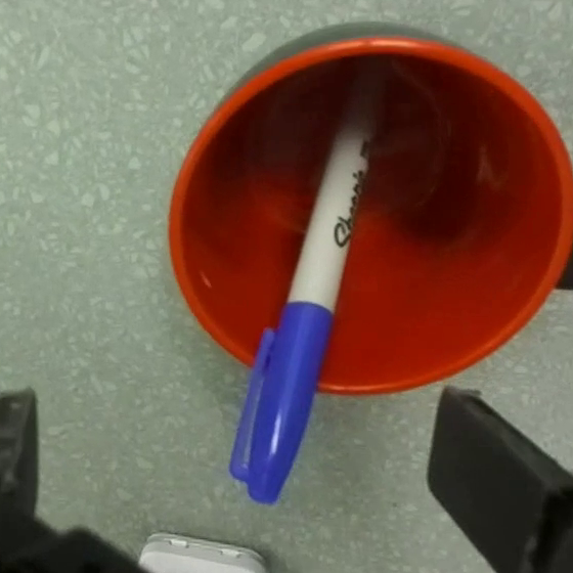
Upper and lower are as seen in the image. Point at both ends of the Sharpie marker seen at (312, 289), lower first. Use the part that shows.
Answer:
(251, 499) and (378, 62)
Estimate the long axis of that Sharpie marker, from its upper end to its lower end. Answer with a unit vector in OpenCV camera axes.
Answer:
(-0.25, 0.88, -0.40)
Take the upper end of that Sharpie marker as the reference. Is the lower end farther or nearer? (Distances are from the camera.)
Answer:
nearer
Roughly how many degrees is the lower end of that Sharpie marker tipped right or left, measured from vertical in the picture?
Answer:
left by 16°
